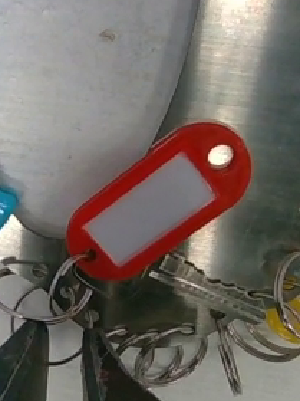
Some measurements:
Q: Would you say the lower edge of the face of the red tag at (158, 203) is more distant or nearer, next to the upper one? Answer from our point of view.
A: more distant
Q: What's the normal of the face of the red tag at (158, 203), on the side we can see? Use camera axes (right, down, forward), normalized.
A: x=-0.03, y=0.26, z=-0.97
